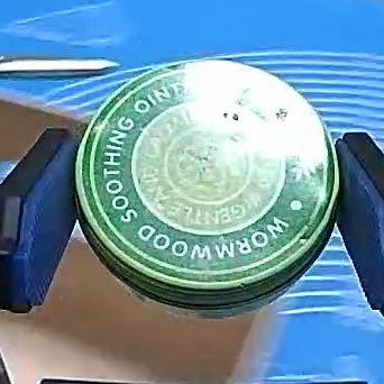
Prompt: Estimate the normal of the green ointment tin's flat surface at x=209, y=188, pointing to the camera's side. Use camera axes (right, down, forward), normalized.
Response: [-0.02, -0.33, -0.94]

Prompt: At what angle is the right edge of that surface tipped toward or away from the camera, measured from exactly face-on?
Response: 0°

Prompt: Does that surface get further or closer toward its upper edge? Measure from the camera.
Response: further

